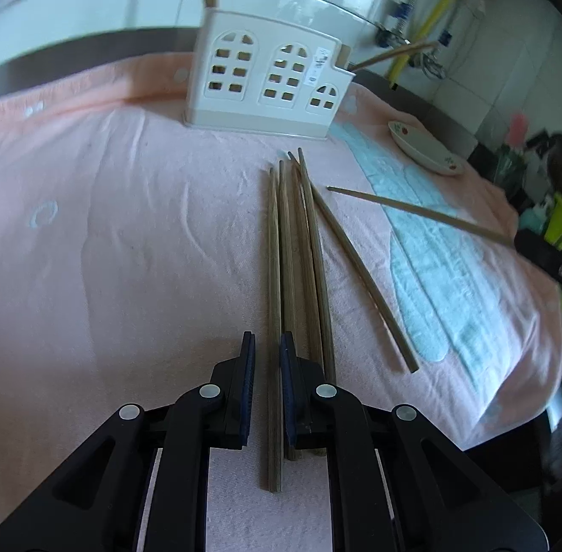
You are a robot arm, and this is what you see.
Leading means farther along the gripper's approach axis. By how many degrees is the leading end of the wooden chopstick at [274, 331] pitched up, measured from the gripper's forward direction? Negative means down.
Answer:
39
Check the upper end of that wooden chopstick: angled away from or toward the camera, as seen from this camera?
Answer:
Away
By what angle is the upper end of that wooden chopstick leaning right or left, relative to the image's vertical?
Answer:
1° left
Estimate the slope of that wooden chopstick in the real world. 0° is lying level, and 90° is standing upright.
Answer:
1°
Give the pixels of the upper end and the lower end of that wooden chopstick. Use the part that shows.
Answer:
[272, 167] and [275, 492]
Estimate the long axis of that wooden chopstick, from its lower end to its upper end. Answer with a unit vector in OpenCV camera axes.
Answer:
[-0.03, -0.82, 0.57]
